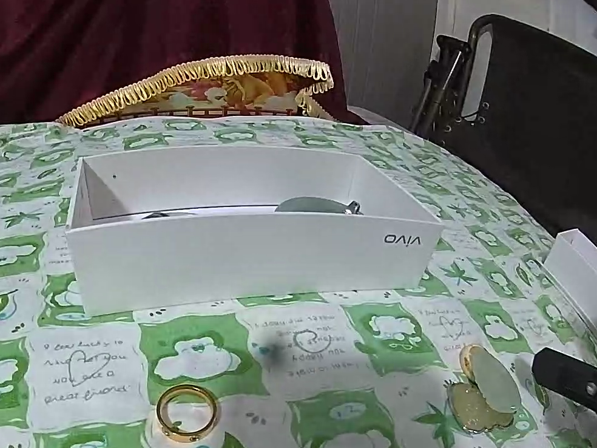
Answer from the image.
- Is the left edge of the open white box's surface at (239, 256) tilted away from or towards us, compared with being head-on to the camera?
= towards
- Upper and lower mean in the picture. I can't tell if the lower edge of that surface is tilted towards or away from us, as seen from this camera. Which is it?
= away
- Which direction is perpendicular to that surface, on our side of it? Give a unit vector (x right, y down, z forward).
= [0.39, 0.47, -0.79]
